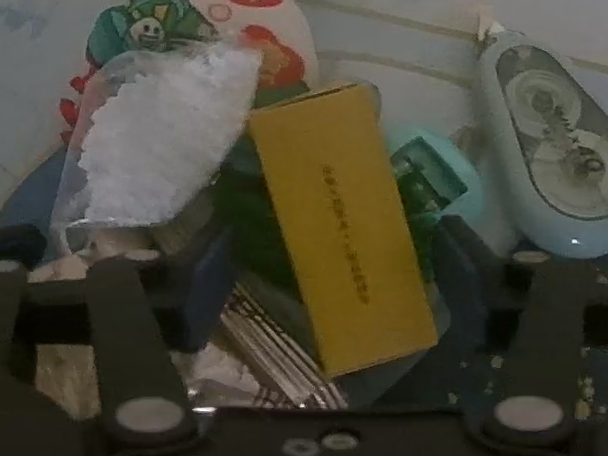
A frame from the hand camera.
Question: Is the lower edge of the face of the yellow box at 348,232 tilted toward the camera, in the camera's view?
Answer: no

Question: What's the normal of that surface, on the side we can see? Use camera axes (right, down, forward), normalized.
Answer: [0.01, 0.16, -0.99]

